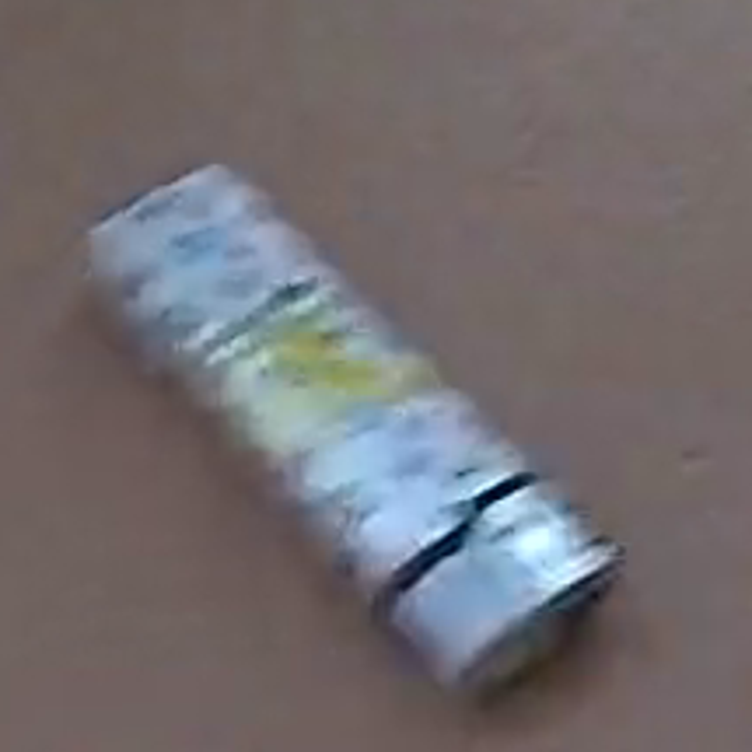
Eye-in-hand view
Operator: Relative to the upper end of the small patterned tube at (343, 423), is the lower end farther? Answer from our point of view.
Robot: no
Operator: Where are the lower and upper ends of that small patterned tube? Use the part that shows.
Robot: (555, 655) and (133, 190)
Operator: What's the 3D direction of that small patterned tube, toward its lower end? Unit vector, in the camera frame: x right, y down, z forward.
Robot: (0.58, 0.61, -0.54)
